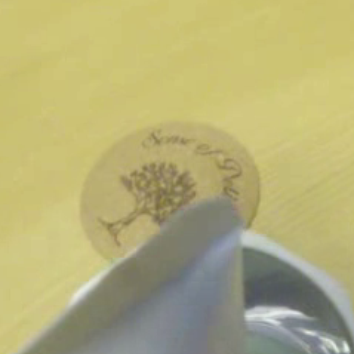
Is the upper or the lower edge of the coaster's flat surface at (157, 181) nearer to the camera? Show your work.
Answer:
Normal (right, down, forward): (-0.19, -0.51, -0.84)
Result: Lower
